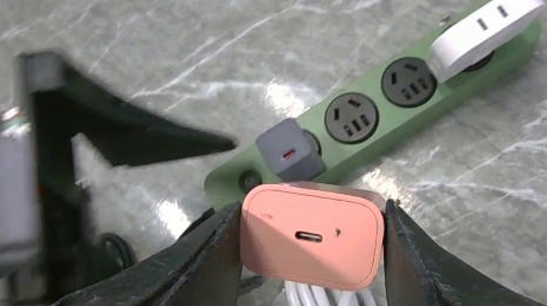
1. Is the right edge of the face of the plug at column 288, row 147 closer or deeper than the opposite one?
Closer
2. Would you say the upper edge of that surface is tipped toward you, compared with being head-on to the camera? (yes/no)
No
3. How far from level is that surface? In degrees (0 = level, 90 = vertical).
2°
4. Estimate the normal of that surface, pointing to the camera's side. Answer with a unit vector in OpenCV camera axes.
[-0.34, -0.26, -0.90]
